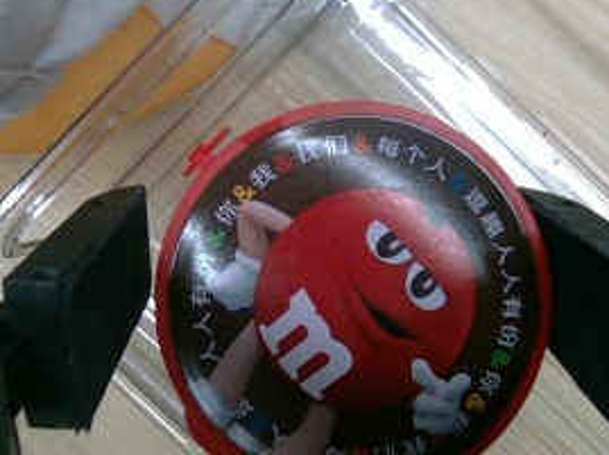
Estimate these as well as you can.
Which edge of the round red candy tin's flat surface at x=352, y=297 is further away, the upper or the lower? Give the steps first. Normal (right, down, forward): x=0.04, y=0.09, z=-1.00
Result: the lower edge
